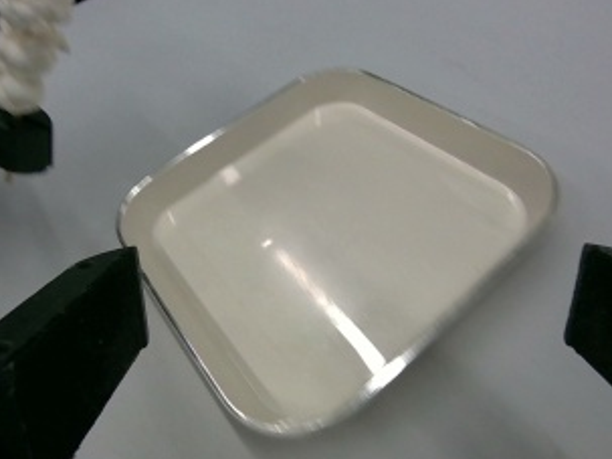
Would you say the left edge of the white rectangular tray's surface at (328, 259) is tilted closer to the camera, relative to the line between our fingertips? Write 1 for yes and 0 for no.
0

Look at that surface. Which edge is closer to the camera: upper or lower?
The lower edge.

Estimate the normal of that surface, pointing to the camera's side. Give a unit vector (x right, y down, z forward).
x=-0.23, y=-0.61, z=-0.76

